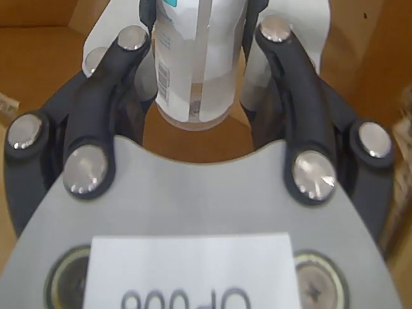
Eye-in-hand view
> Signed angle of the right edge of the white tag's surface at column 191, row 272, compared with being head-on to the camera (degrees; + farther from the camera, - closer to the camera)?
-3
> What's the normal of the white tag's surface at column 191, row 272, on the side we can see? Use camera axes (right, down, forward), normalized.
x=-0.03, y=-0.37, z=-0.93
